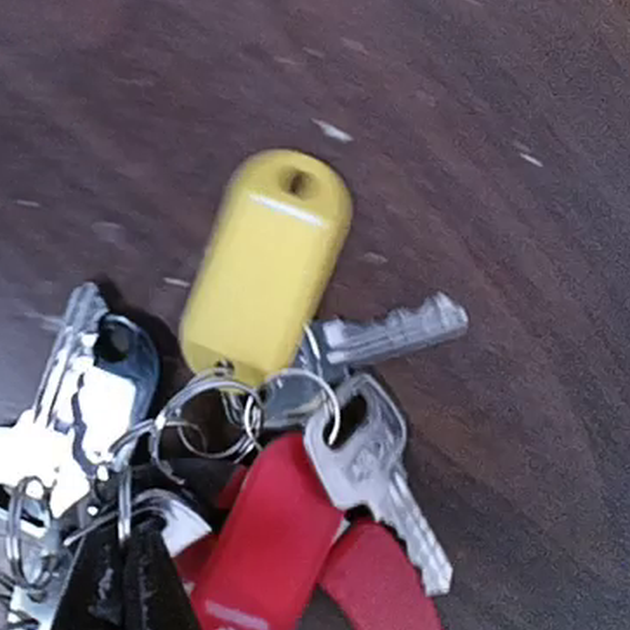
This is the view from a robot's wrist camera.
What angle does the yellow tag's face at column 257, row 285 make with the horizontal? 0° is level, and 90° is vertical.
6 degrees.
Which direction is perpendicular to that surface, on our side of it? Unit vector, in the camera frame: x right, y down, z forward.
(0.10, -0.01, -0.99)
